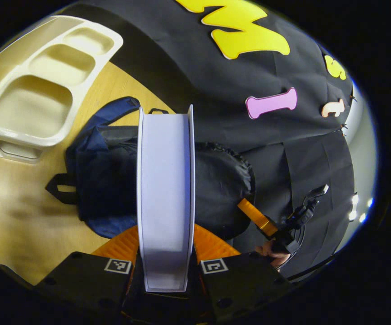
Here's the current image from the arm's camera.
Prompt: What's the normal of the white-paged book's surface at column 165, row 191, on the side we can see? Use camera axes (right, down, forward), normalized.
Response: (0.21, -0.11, -0.97)

